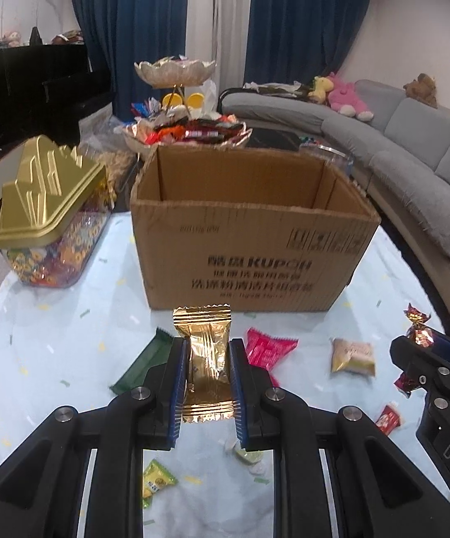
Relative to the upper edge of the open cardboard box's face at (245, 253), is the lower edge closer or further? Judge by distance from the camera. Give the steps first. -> Normal (right, down, forward): (0.04, 0.73, -0.68)
Result: further
